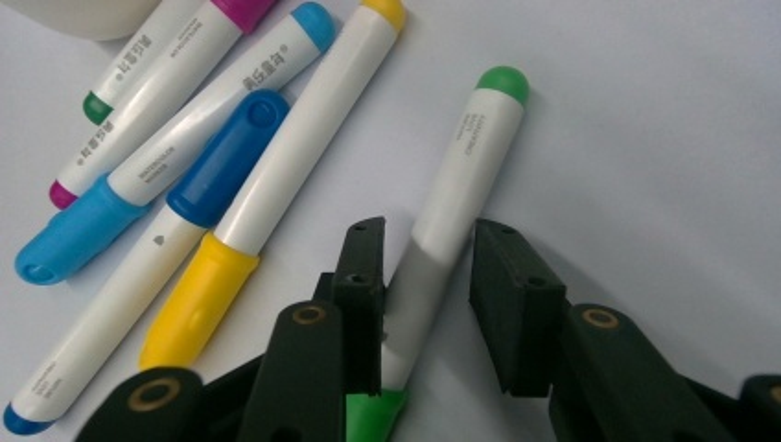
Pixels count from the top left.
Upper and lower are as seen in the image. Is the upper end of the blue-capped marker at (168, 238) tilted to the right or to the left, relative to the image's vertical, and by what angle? Right by 37°
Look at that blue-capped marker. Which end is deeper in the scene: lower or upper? Lower
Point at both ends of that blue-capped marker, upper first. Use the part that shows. (276, 93) and (20, 434)
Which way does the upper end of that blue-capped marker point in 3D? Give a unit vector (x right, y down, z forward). x=0.62, y=-0.78, z=-0.07
